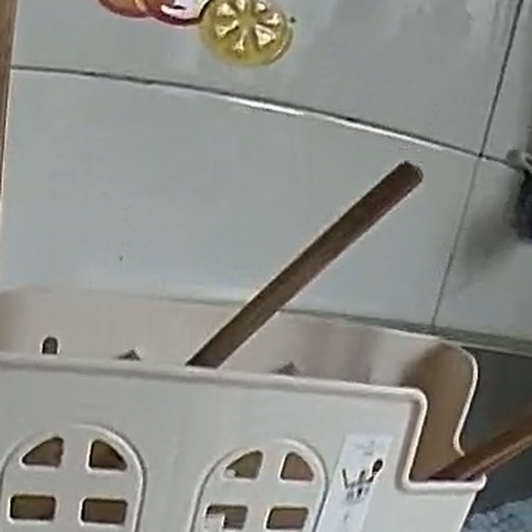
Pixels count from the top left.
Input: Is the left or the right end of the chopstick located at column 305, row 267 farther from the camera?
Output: left
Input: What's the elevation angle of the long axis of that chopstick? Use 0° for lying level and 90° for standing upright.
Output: 58 degrees
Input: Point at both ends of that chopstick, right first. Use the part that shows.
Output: column 418, row 167 and column 195, row 371
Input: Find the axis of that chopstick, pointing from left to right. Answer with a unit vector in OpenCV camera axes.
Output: x=0.67, y=-0.67, z=-0.31
